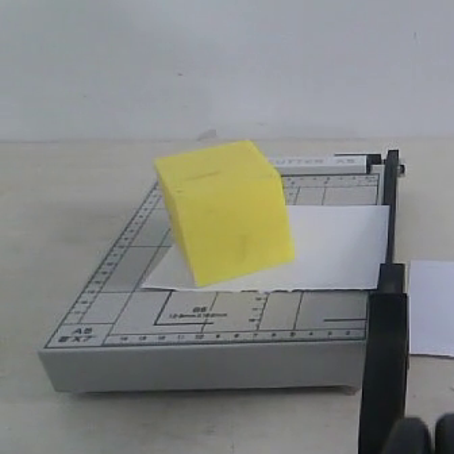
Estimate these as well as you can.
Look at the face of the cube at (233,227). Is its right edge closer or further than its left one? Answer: Further
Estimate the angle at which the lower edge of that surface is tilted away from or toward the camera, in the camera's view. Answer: Away by 23 deg
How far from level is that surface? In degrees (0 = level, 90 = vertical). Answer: 87 deg
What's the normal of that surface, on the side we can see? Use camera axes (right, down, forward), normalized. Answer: (0.28, 0.37, -0.88)
